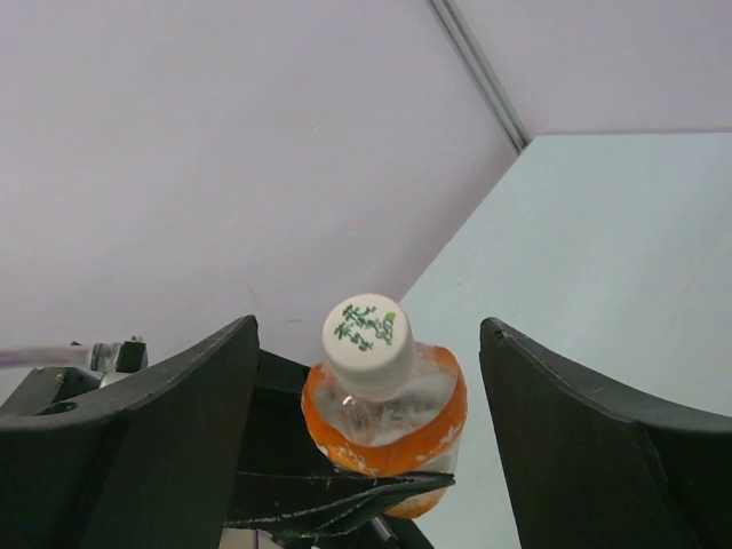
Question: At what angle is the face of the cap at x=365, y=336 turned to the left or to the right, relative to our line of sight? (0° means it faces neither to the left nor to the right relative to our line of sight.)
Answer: 9 degrees to the left

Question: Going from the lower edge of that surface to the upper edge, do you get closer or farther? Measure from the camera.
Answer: farther

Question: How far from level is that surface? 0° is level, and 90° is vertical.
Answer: 35 degrees

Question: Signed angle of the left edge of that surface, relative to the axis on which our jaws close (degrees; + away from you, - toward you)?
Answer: 7

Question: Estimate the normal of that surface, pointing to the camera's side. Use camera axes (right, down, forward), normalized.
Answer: x=-0.14, y=-0.48, z=-0.87

